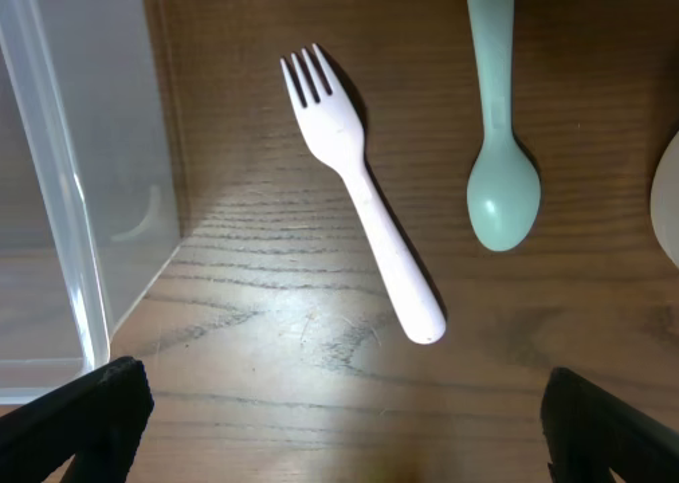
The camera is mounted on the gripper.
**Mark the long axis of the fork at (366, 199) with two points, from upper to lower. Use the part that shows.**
(297, 50) and (433, 342)

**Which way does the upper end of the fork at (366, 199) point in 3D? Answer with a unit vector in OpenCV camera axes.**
(-0.43, -0.84, -0.35)

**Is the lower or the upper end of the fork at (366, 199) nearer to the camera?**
the upper end

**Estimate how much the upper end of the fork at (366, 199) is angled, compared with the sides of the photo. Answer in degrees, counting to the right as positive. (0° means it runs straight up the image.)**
-25

